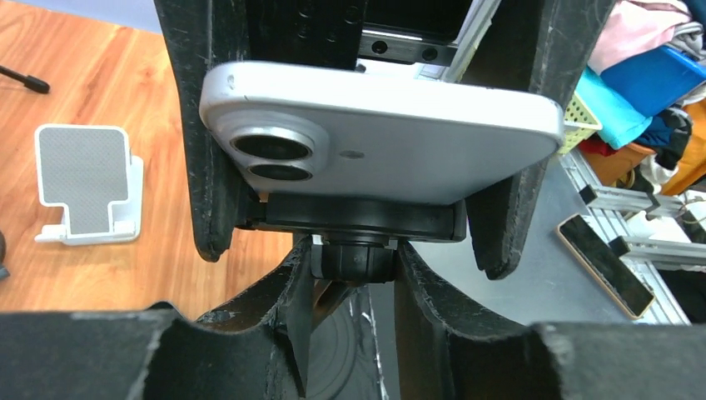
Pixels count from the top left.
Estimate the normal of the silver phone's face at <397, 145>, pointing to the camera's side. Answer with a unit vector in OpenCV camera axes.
[-0.06, 0.97, -0.25]
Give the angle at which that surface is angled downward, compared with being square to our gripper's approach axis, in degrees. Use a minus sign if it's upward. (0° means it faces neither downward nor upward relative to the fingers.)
25
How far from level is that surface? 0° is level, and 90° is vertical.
67°.
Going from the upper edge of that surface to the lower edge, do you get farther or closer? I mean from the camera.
Farther.
